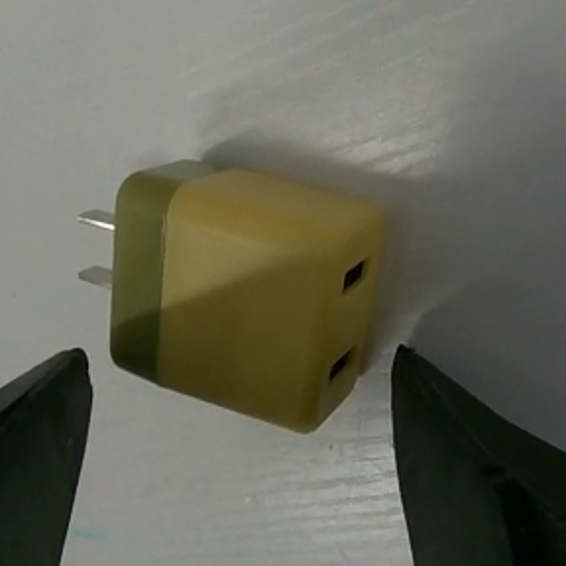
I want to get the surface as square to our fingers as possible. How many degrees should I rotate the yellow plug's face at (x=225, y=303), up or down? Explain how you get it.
Normal (right, down, forward): [-0.43, 0.26, -0.87]
Fingers: [-0.01, -0.78, 0.63]
Result: Turn it down by 34°.
